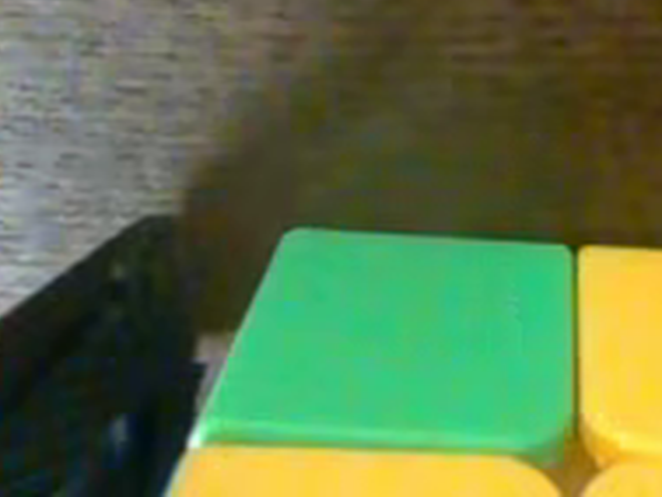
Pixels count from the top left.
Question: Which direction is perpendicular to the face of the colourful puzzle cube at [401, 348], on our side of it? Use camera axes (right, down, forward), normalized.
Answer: (-0.01, -0.87, -0.49)

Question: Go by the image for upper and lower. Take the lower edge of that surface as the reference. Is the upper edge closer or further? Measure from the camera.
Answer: further

